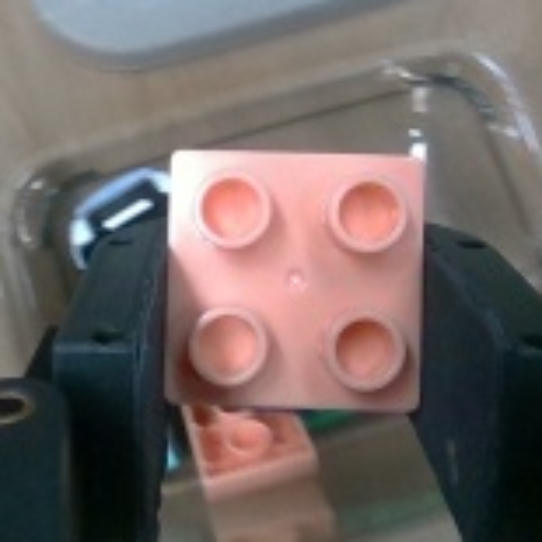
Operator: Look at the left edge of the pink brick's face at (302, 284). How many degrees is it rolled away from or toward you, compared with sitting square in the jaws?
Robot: Away by 3°
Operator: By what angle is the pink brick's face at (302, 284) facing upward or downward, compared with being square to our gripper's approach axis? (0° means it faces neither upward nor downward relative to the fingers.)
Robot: Up by 20°
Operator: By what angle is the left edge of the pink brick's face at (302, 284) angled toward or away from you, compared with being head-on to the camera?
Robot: Toward by 4°
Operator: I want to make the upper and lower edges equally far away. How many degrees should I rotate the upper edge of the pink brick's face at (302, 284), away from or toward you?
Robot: 0°
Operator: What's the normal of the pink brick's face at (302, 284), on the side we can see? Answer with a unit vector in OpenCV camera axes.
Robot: [0.03, -0.01, -1.00]
